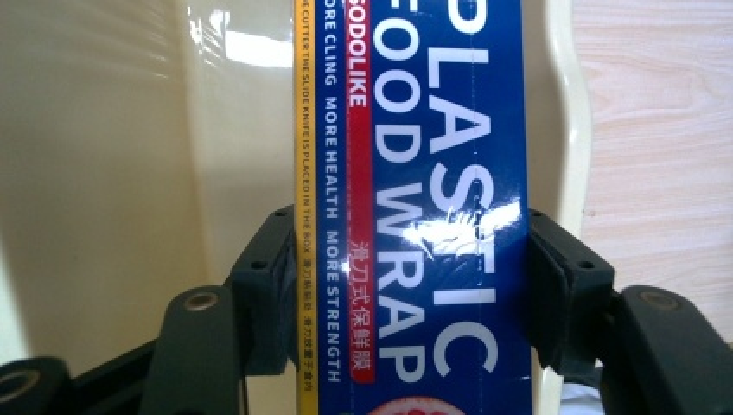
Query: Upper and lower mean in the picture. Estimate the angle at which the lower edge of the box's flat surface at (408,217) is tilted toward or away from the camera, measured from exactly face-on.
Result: 0 degrees
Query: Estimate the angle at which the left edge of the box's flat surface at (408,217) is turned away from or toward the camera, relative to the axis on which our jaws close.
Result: 4 degrees toward
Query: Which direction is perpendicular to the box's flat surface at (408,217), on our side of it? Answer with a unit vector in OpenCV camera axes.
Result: [0.07, -0.02, -1.00]
